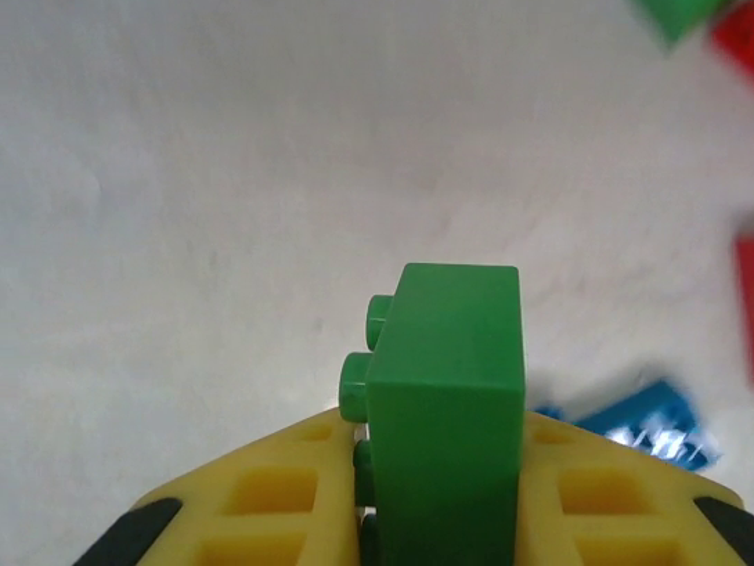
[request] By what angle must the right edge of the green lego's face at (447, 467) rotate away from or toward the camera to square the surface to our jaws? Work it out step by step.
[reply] Normal (right, down, forward): x=-0.21, y=0.45, z=-0.87
Line between the fingertips: x=0.99, y=0.00, z=-0.10
Result: turn it away from the camera by 7°
